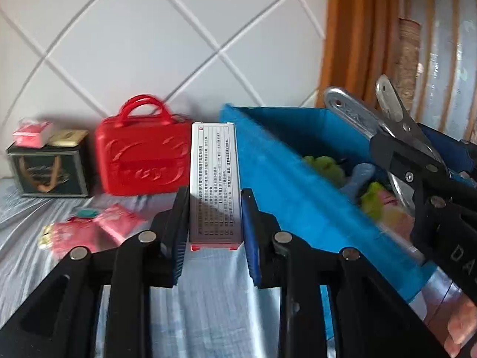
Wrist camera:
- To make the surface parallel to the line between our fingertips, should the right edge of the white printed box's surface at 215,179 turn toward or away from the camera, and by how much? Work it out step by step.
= Normal (right, down, forward): (0.09, -0.52, -0.85)
Line between the fingertips: (0.99, -0.01, 0.12)
Result: 0 deg
